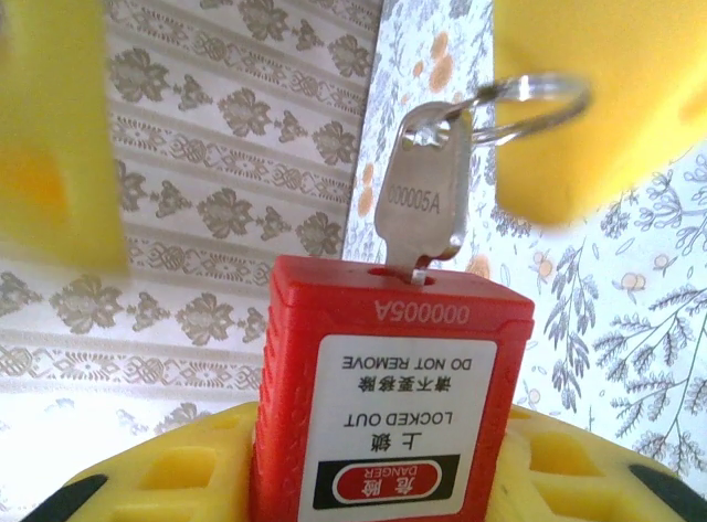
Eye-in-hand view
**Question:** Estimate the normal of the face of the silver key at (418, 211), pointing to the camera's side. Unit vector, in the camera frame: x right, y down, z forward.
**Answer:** x=-0.78, y=-0.20, z=-0.59

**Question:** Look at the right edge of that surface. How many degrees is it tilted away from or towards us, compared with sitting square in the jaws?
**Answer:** 50° towards us

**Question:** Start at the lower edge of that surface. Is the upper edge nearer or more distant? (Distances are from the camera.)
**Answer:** More distant

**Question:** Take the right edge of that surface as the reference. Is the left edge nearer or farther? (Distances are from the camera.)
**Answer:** Farther

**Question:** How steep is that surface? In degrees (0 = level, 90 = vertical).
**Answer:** 9°

